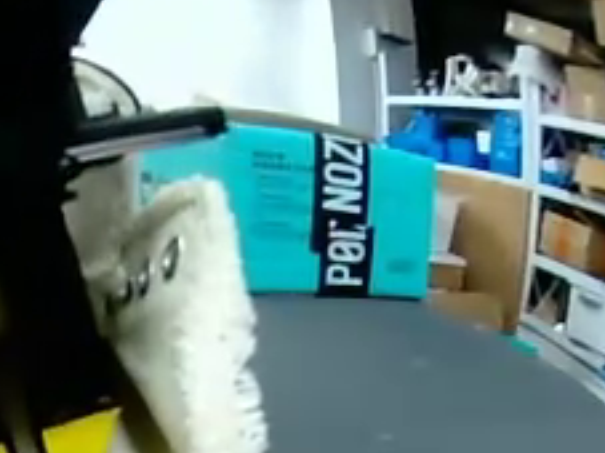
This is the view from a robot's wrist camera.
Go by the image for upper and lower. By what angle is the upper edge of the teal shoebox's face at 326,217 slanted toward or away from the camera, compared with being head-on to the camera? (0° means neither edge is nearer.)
7 degrees toward
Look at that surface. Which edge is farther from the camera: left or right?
Right
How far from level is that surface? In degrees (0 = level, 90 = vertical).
90 degrees
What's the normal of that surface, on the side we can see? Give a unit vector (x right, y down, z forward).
x=0.50, y=0.12, z=-0.86
